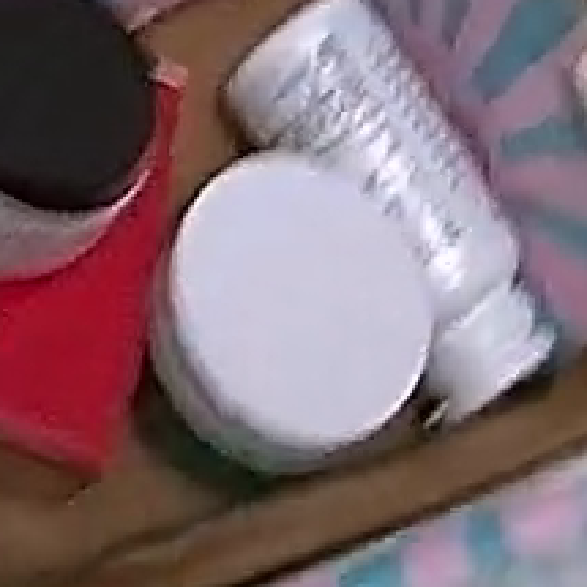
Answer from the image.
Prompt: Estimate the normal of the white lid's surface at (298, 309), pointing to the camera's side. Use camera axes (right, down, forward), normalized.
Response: (0.43, -0.39, -0.82)

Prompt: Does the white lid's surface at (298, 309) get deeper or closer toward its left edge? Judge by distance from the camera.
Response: Closer

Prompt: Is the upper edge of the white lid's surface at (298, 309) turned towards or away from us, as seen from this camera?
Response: Away from us

